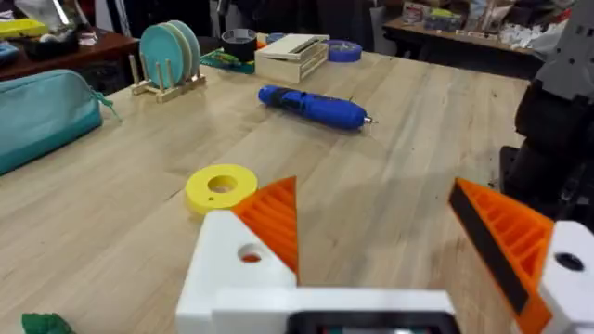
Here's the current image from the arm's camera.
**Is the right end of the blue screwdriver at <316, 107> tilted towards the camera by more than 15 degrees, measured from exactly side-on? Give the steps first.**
Ends: right <374, 123>; left <258, 92>
Axis, left to right (right, down, forward): x=0.86, y=0.31, z=-0.39
Result: yes

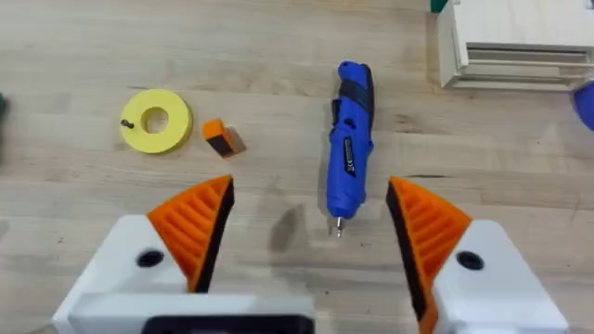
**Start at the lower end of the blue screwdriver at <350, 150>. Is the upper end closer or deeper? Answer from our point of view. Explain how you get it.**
Ends: upper <361, 62>; lower <339, 237>
Axis, lower to upper (right, down, forward): x=0.16, y=-0.96, z=0.23
Result: deeper

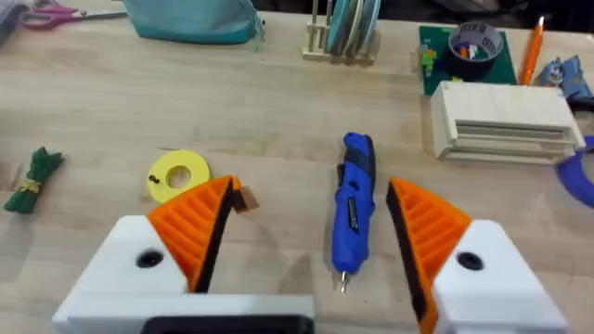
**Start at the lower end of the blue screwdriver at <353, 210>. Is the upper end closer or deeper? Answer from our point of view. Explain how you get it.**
Ends: upper <360, 133>; lower <346, 292>
Axis, lower to upper (right, down, forward): x=0.16, y=-0.89, z=0.43
Result: deeper

